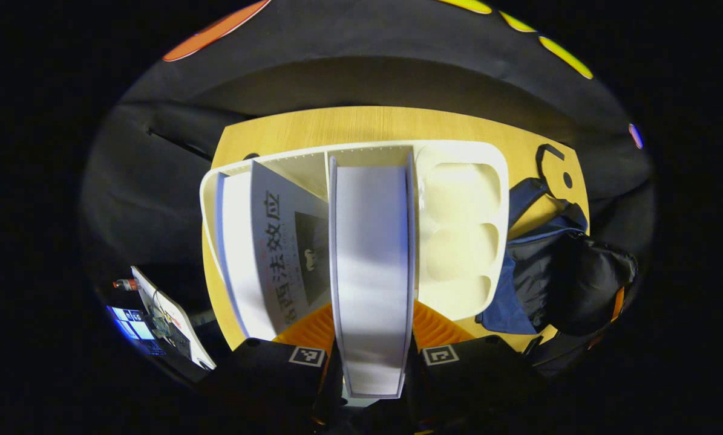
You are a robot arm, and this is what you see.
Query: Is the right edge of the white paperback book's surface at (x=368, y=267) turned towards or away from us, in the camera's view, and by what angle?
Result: 1 deg towards
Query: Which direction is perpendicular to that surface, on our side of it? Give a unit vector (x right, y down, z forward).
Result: [-0.05, -0.11, -0.99]
